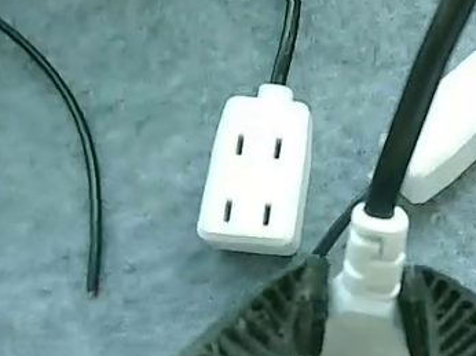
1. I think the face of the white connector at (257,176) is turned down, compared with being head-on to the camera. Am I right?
No.
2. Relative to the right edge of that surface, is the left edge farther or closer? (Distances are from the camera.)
Farther.
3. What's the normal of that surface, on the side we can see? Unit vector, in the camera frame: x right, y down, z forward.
[-0.23, -0.34, -0.91]
